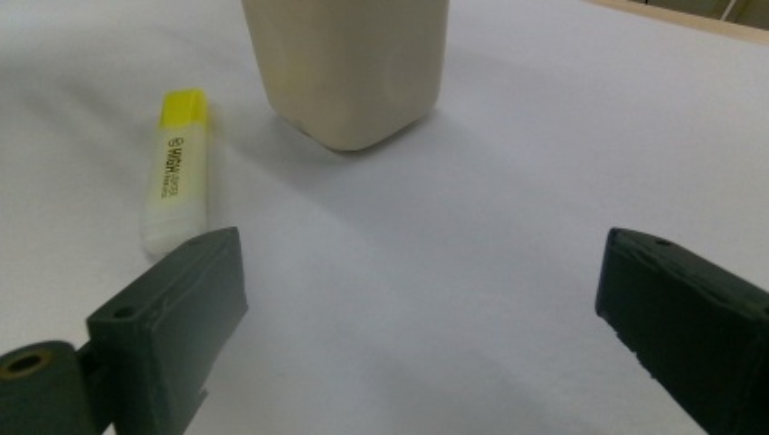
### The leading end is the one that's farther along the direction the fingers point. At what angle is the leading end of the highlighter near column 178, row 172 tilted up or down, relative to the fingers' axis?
29° up.

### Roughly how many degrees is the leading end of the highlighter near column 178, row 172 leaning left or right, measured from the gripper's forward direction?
18° left.

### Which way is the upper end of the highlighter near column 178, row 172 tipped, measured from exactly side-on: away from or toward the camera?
Away.

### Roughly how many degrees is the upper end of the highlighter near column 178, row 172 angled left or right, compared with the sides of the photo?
7° right.

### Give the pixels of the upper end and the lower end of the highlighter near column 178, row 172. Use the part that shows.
column 188, row 87 and column 168, row 255

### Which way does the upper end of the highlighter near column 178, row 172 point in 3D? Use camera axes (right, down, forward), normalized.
(-0.28, -0.70, 0.66)

